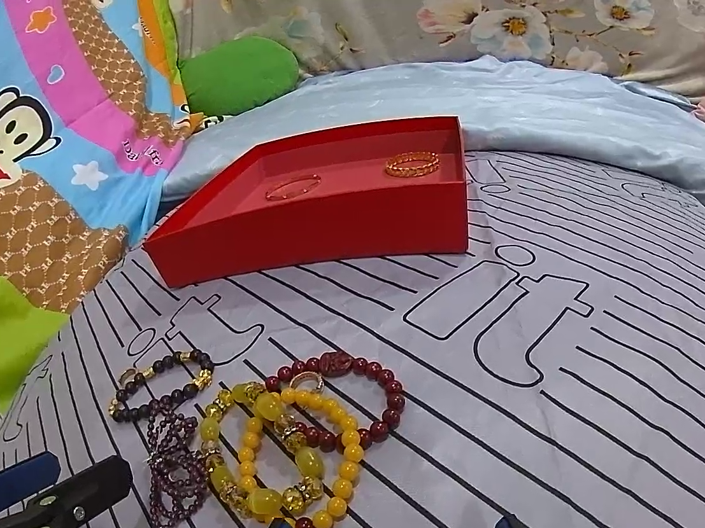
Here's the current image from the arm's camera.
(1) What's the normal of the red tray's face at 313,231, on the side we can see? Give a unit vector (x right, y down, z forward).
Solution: x=-0.17, y=0.58, z=-0.79
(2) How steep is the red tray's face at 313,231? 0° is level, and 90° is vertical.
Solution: 88 deg.
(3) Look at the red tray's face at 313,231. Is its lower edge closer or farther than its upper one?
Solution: Farther.
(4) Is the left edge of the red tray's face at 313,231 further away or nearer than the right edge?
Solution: Further away.
